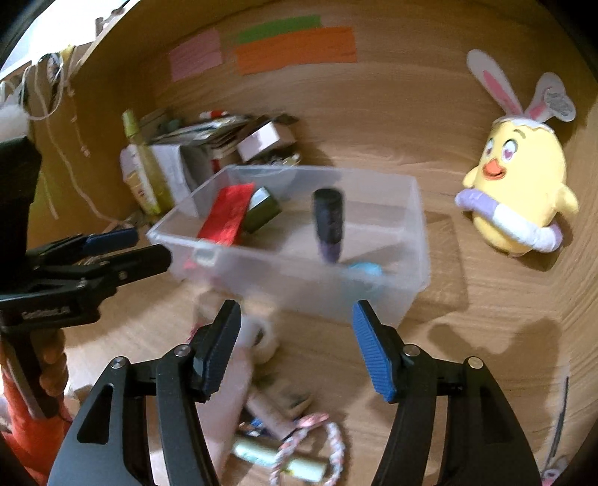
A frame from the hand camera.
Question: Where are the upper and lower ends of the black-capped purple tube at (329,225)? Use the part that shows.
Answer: (327,187) and (331,263)

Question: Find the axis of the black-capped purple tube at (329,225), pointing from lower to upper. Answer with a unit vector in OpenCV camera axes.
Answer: [-0.13, -0.77, -0.63]

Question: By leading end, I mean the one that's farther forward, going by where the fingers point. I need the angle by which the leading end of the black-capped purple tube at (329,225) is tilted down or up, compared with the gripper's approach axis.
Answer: down by 64°

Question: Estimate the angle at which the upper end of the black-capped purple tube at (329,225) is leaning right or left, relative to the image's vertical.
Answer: left by 3°

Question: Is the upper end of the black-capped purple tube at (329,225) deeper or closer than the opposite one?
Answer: closer

